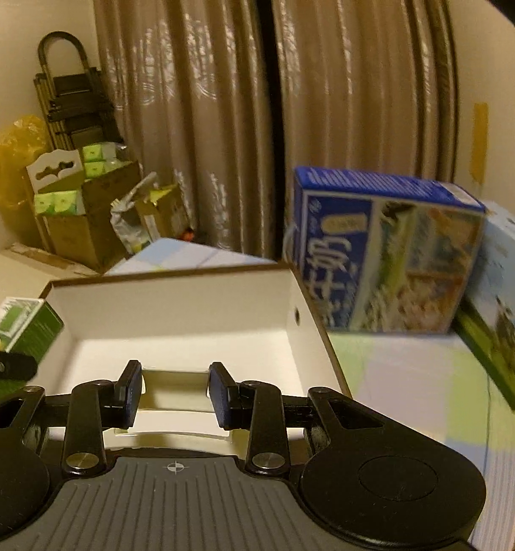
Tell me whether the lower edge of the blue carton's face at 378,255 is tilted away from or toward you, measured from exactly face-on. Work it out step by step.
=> Normal (right, down, forward): (-0.06, 0.55, -0.84)
Result: Away from me.
